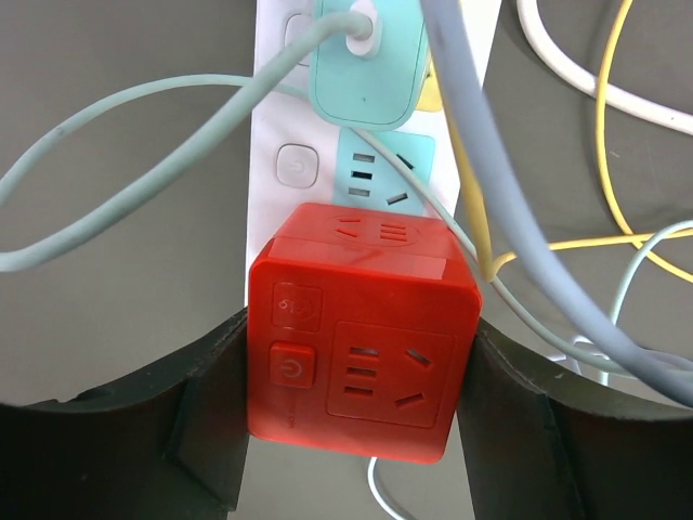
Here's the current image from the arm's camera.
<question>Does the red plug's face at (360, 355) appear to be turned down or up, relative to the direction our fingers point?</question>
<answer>up</answer>
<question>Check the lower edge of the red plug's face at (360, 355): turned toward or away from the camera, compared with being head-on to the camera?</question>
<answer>away</answer>
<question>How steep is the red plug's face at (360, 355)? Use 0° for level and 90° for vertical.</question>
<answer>3 degrees</answer>
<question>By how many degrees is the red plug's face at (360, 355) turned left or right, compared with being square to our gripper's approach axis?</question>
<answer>left by 3 degrees</answer>
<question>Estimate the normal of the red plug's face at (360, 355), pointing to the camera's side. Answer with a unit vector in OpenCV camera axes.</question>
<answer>[-0.08, 0.33, -0.94]</answer>
